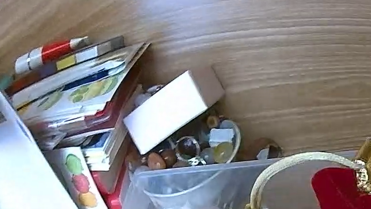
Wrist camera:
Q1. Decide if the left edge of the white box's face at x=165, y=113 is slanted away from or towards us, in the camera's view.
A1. Away from us

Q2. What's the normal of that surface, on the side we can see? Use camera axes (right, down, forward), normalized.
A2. [-0.29, 0.24, -0.93]

